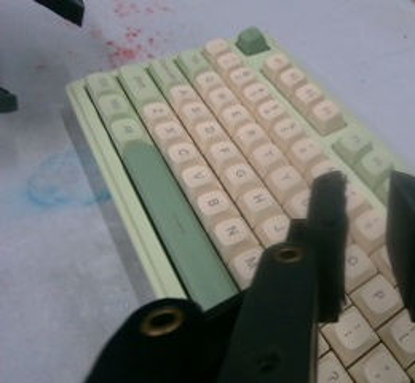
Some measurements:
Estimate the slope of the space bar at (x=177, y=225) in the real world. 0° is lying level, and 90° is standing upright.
0°
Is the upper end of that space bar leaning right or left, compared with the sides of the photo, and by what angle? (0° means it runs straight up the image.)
left by 28°
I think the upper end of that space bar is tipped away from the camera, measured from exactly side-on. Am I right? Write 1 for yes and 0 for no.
1
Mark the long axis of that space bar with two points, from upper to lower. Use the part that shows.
(x=133, y=142) and (x=218, y=303)
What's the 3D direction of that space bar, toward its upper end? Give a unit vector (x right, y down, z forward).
[-0.39, -0.68, 0.61]
